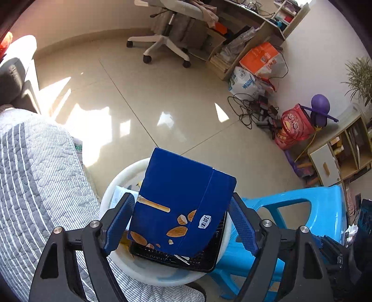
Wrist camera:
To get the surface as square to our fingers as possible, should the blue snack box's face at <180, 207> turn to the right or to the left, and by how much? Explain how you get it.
Normal (right, down, forward): [0.07, -0.09, -0.99]
Fingers: [-0.04, -0.23, 0.97]
Result: Turn it 2 degrees to the left
